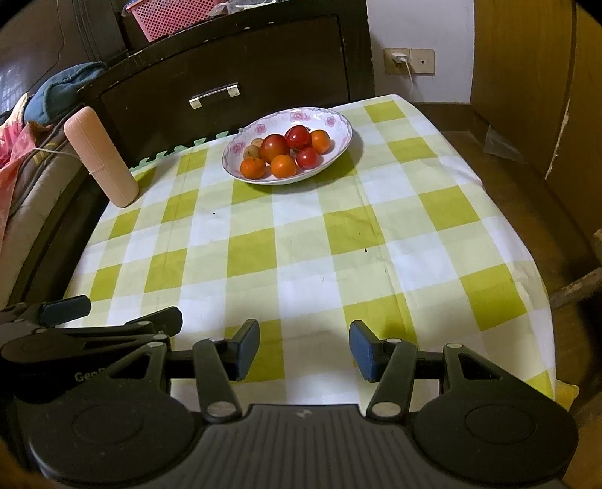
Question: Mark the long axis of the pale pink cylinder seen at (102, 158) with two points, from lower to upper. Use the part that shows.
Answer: (130, 203) and (77, 111)

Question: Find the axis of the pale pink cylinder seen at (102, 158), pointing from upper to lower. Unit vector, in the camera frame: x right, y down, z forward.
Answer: (0.12, 0.63, 0.77)

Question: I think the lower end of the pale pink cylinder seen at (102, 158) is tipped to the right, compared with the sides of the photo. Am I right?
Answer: Yes.

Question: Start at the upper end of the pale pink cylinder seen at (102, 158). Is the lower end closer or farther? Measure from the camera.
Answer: Farther.

